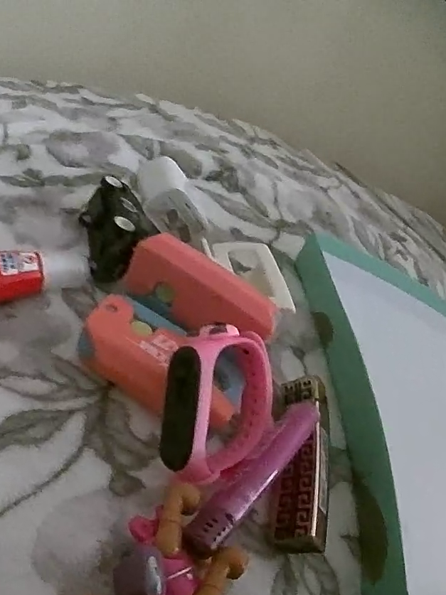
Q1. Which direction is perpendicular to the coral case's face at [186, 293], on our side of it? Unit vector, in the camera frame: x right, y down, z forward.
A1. x=-0.32, y=0.32, z=-0.89

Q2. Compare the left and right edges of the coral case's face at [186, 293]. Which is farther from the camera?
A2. left

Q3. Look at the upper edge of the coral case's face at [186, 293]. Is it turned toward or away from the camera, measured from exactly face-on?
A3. toward

